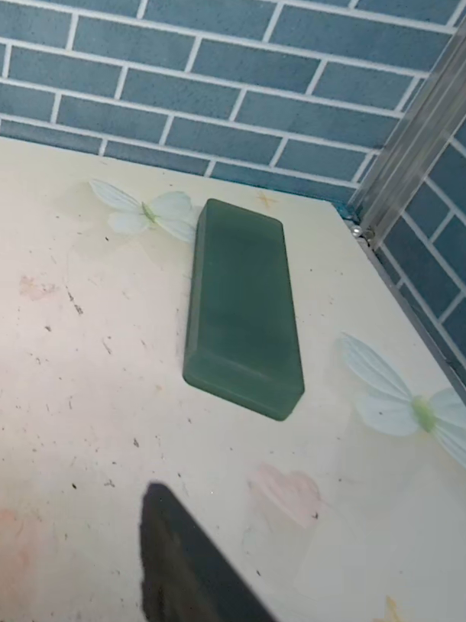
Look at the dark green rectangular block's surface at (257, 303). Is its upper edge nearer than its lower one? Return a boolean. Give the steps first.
Normal (right, down, forward): [0.37, -0.71, -0.60]
Result: false
